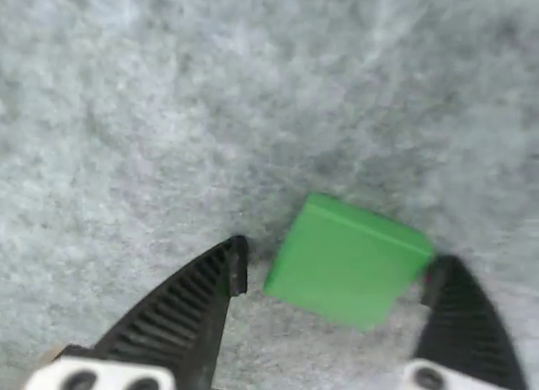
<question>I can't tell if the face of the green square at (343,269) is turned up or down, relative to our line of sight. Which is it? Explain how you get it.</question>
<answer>Normal (right, down, forward): [-0.13, 0.55, -0.83]
Result: down</answer>
